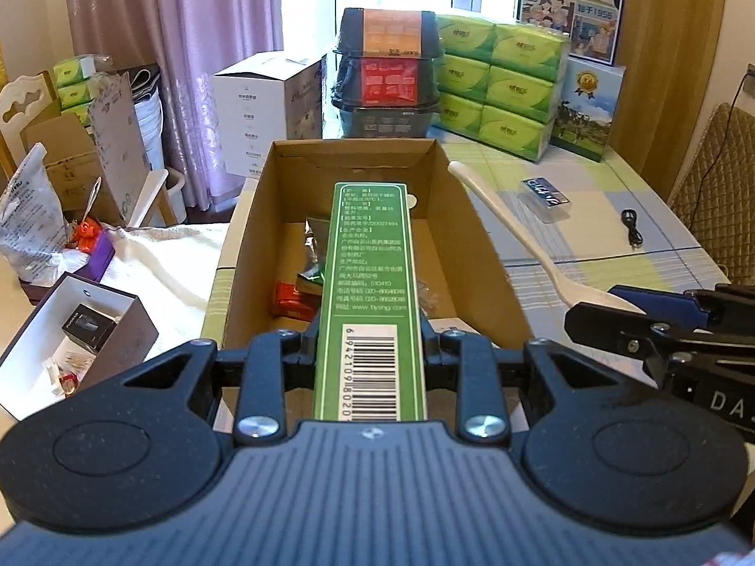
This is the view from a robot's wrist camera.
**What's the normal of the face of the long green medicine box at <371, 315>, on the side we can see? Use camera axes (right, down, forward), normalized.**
[0.01, -0.61, -0.79]

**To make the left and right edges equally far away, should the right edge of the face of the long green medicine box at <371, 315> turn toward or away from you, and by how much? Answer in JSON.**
{"turn": "none", "degrees": 0}

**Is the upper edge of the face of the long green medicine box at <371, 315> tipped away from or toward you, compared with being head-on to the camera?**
Away

